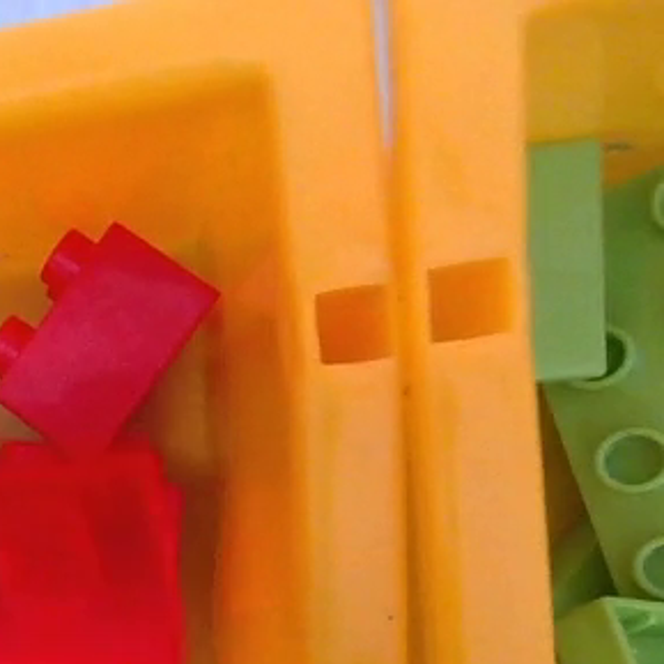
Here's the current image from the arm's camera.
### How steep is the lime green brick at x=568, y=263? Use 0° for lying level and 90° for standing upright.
2°.

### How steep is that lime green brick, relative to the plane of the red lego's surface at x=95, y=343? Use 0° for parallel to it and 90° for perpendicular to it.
3°.

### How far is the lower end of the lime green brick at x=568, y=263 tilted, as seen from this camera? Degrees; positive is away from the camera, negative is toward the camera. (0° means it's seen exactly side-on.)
-5

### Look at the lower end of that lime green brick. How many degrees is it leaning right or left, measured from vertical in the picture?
Right by 2°.

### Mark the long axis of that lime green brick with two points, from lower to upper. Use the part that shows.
x=572, y=380 and x=563, y=140

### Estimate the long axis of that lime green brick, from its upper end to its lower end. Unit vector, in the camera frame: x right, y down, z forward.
x=0.12, y=0.99, z=-0.06

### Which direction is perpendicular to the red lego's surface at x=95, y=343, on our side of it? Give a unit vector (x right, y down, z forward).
x=0.24, y=-0.03, z=-0.97

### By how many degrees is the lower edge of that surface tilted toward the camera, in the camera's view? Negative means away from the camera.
2

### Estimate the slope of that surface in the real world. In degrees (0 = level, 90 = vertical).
5°.

